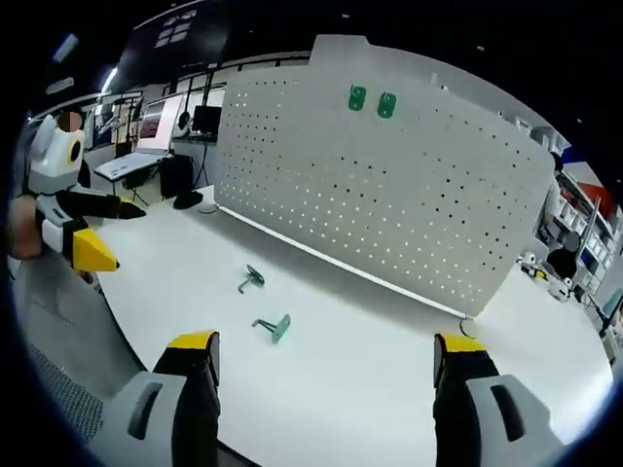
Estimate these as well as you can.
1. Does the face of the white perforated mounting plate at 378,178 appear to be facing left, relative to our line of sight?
yes
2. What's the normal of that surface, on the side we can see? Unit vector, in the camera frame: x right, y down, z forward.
(-0.47, 0.35, -0.81)
